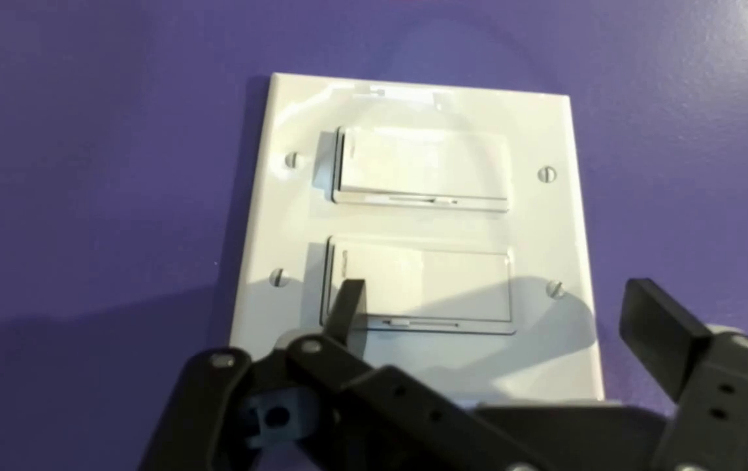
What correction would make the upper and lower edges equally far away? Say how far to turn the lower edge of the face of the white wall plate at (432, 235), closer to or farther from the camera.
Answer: Turn it 21° farther from the camera
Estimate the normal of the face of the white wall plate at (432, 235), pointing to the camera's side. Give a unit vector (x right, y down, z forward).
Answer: [-0.01, -0.36, -0.93]
